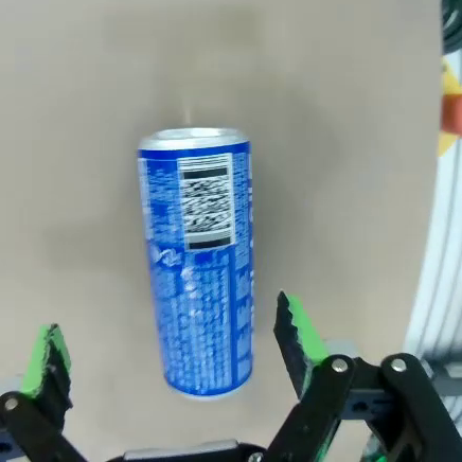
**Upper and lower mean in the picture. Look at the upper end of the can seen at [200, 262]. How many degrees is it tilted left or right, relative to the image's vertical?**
Left by 4 deg

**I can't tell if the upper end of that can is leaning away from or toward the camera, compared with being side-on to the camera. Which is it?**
Toward

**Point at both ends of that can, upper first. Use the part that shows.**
[190, 127] and [208, 397]

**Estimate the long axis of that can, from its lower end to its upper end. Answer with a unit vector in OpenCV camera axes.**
x=-0.04, y=-0.95, z=-0.31

